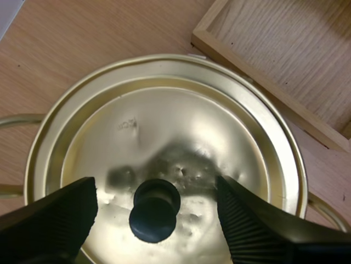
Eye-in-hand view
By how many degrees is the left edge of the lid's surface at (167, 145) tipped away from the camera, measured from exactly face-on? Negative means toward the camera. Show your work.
Normal (right, down, forward): (-0.08, 0.03, -1.00)
Result: 7
